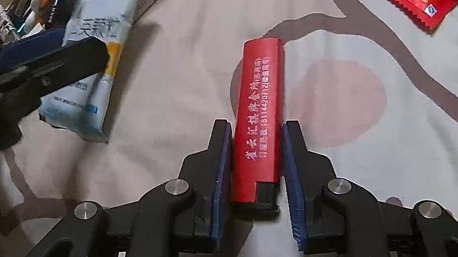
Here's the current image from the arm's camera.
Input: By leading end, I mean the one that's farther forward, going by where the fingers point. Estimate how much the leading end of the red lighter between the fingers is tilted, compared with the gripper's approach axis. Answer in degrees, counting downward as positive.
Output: -40
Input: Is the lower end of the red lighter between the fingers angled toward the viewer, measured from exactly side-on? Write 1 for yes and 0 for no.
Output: 1
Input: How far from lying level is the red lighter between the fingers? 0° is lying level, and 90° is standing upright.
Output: 1 degree
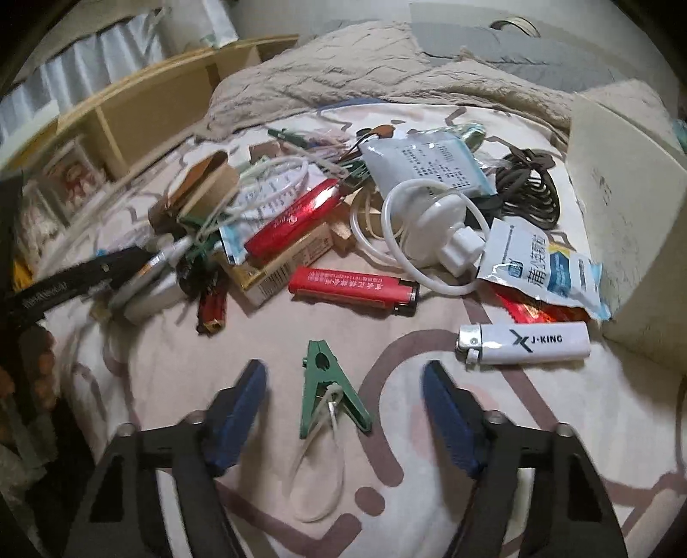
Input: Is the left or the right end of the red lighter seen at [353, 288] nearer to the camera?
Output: the right end
